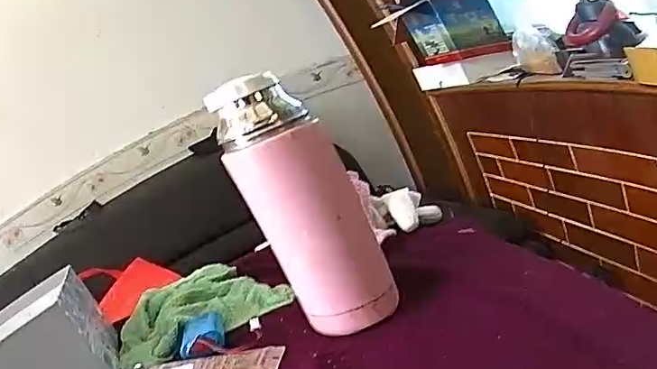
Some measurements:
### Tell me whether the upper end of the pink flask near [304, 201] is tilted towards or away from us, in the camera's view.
Towards.

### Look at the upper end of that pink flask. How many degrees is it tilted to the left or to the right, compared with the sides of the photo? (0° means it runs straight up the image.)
27 degrees left.

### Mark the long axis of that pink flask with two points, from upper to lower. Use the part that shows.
[235, 79] and [362, 329]

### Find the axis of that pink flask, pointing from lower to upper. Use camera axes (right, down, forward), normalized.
[-0.39, -0.91, -0.13]

